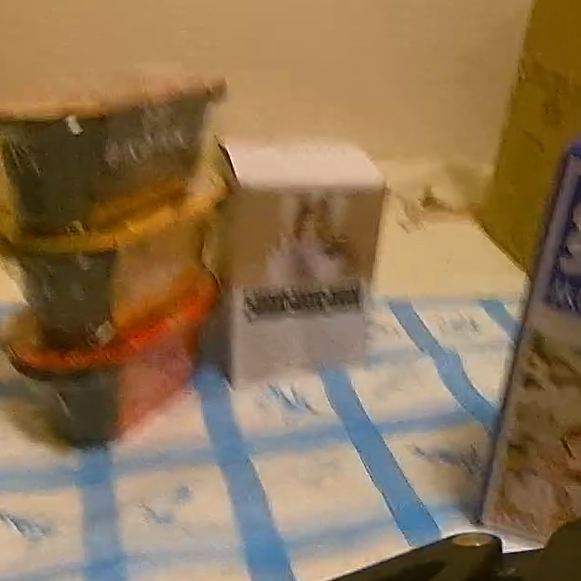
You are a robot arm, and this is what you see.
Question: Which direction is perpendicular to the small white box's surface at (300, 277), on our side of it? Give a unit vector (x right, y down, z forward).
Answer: x=0.28, y=0.42, z=-0.86

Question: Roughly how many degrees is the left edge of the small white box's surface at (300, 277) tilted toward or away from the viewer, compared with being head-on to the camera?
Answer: toward the viewer by 18°

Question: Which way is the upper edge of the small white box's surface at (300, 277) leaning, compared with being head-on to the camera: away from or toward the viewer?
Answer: toward the viewer

